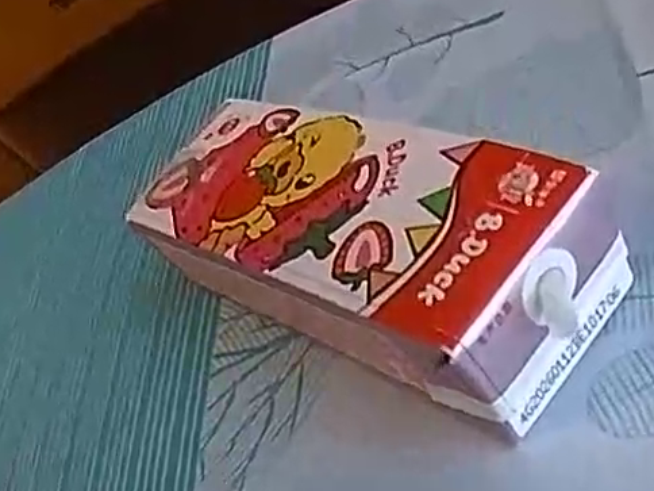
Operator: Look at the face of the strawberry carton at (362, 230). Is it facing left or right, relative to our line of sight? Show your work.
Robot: Normal (right, down, forward): (-0.52, -0.59, -0.61)
Result: left
